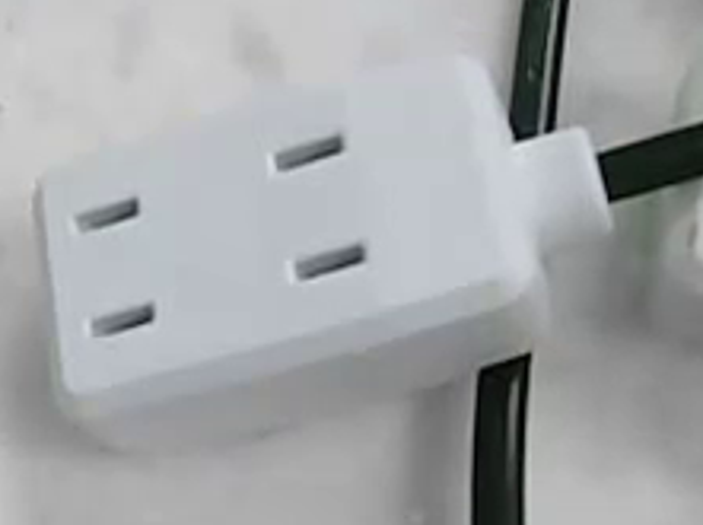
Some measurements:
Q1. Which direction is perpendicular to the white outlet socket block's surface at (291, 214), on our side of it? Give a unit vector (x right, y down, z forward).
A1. [-0.13, -0.33, -0.94]

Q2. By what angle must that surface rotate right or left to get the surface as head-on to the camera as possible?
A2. Turn it right by 11 deg.

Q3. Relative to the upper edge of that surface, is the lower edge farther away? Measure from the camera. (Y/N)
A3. N

